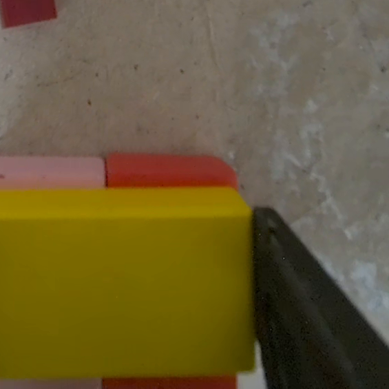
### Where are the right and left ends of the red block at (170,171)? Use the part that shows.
(237,172) and (106,170)

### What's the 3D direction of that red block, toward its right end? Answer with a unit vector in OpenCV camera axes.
x=0.98, y=-0.02, z=0.22

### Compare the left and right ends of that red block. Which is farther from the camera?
The right end

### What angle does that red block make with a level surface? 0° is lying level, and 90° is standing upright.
0°

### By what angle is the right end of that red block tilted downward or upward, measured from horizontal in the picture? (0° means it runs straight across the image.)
Downward by 1°

